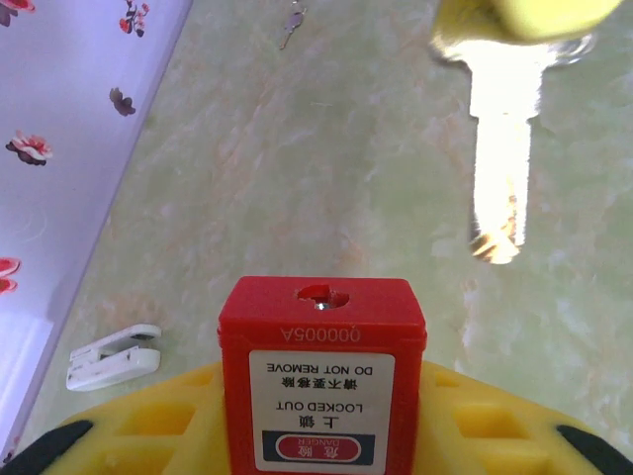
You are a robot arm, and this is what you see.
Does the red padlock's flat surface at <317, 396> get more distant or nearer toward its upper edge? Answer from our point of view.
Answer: nearer
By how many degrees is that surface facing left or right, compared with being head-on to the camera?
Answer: left by 2 deg
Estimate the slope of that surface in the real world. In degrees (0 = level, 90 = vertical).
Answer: 49 deg
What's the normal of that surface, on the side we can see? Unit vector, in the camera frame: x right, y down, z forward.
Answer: x=-0.03, y=0.29, z=-0.96
